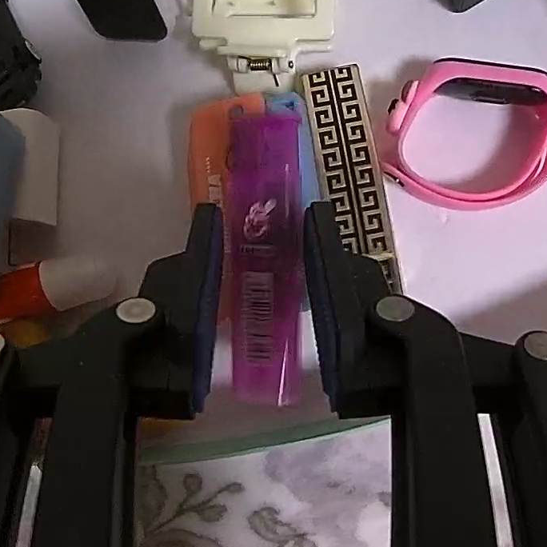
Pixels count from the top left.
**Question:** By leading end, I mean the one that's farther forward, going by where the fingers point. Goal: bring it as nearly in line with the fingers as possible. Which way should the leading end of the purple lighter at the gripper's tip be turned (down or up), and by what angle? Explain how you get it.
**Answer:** Ends: upper (261, 113); lower (267, 406)
Axis, lower to upper (right, down, forward): [-0.02, -0.99, -0.15]
Fingers: [-0.03, -0.59, 0.81]
Result: Turn it 62° down.

